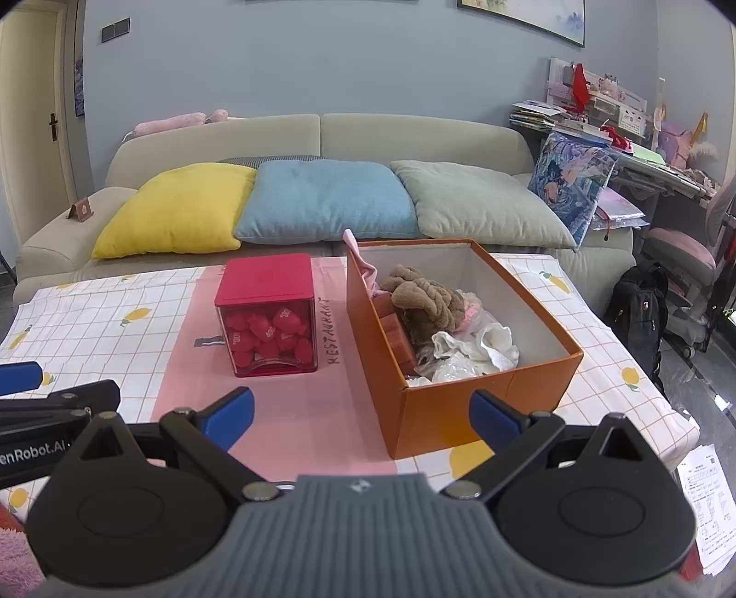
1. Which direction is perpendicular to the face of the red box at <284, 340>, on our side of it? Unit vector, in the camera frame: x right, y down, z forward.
[0.21, 0.46, -0.86]
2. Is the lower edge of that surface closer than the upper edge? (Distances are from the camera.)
no
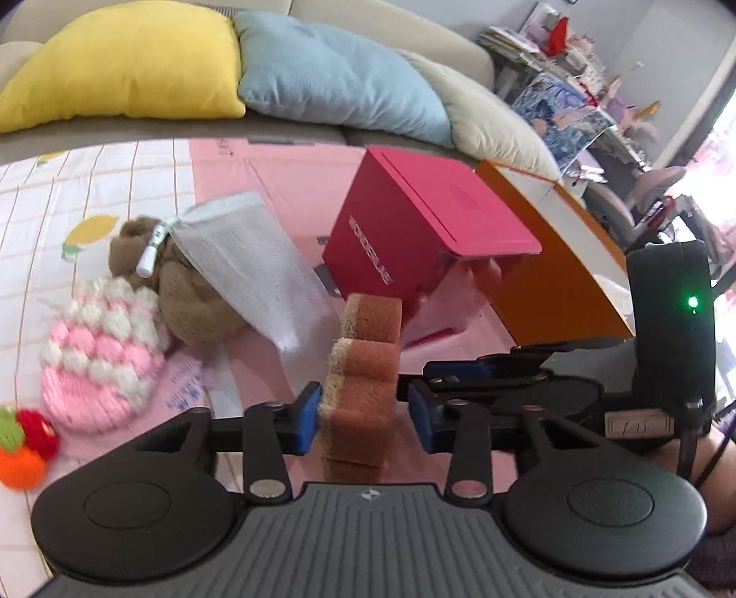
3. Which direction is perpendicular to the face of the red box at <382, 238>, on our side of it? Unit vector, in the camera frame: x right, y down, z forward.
[-0.82, 0.15, -0.55]
